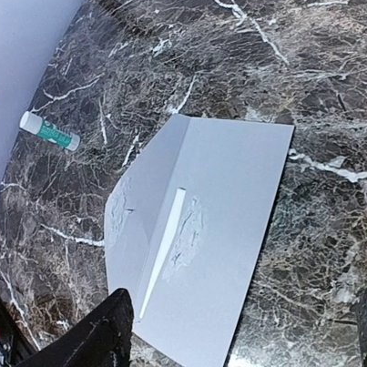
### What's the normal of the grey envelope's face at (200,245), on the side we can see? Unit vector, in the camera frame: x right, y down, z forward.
[-0.61, -0.27, -0.74]

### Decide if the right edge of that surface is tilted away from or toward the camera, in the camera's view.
toward

